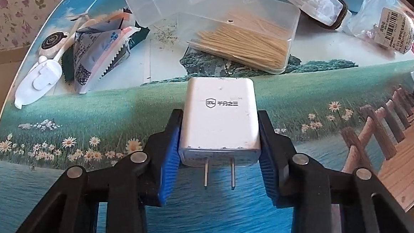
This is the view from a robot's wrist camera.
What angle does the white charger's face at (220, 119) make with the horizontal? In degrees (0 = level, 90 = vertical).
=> 1°
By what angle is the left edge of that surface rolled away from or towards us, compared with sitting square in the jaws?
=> 0°
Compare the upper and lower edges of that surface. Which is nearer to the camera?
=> lower
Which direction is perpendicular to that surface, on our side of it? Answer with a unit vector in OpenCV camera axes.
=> (-0.02, -0.51, -0.86)
